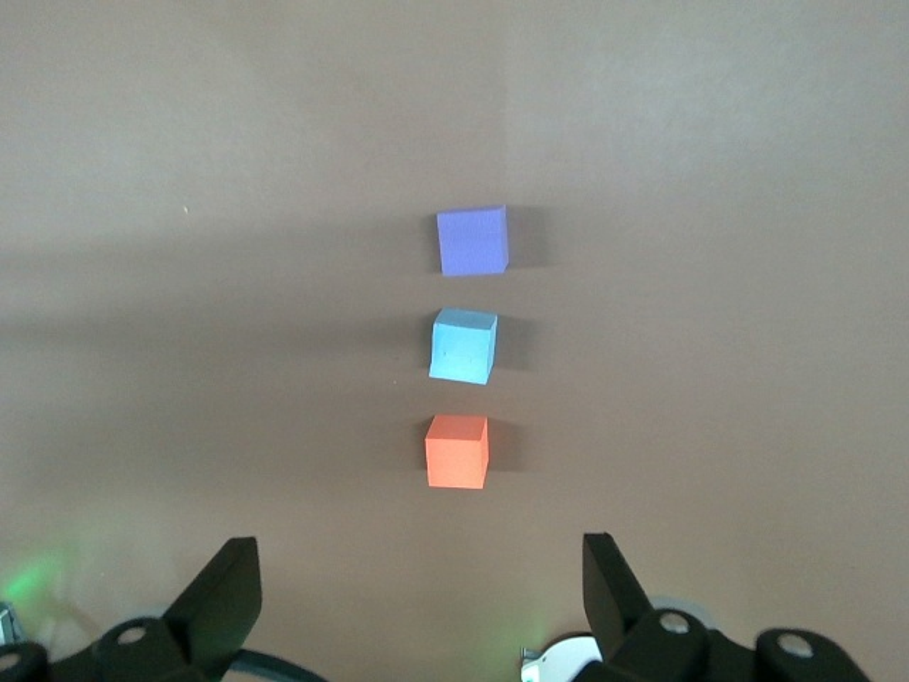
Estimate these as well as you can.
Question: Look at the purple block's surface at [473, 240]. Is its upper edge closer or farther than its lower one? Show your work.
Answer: Normal (right, down, forward): x=-0.22, y=0.36, z=-0.91
Result: closer

